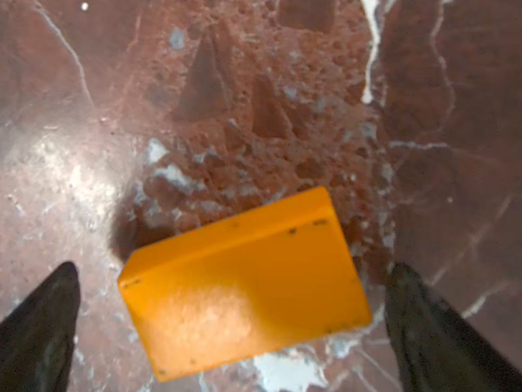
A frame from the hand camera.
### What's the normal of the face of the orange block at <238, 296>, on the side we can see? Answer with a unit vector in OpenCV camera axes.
[-0.04, 0.42, -0.91]

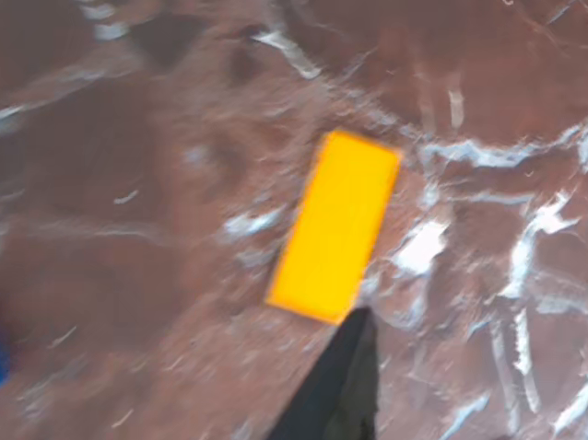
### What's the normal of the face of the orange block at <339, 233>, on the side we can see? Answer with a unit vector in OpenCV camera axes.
[-0.18, 0.04, -0.98]

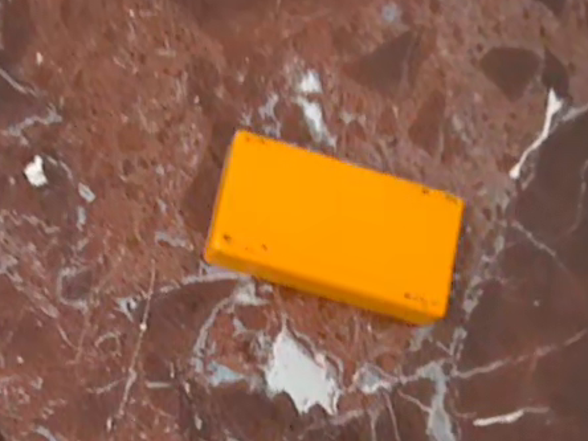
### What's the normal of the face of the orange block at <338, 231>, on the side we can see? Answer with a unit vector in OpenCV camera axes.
[0.24, -0.28, -0.93]

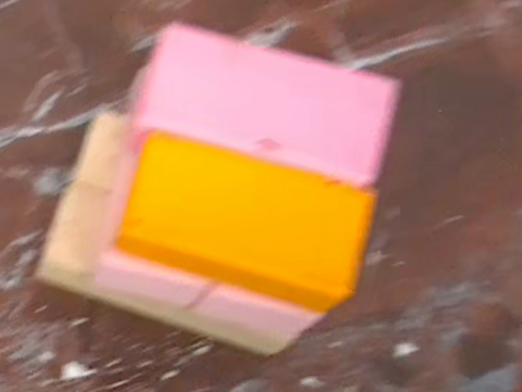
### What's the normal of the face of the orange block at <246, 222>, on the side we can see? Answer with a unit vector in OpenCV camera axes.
[0.38, -0.42, -0.83]

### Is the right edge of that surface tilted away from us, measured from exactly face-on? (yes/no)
yes

